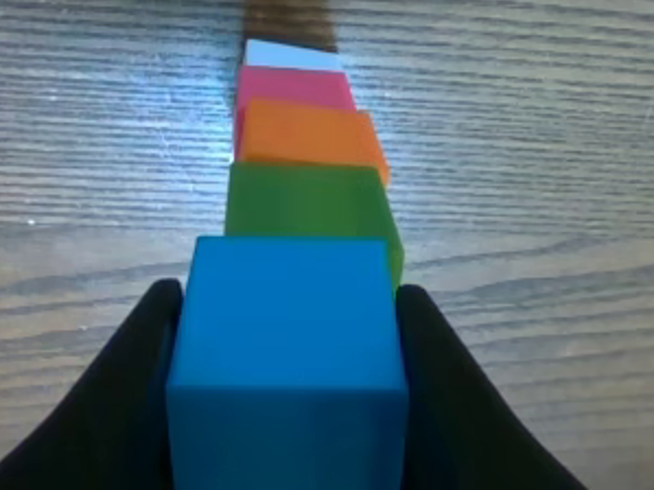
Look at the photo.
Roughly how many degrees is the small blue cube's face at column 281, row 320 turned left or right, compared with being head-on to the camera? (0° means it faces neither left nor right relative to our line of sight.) 1° right
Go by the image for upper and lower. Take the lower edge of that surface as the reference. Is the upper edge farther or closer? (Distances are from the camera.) farther
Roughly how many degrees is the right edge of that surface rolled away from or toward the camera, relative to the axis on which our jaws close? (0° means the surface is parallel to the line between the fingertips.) 0°
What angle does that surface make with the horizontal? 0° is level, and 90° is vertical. 84°
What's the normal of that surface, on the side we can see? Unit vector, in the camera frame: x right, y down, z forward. x=0.04, y=-0.77, z=-0.63
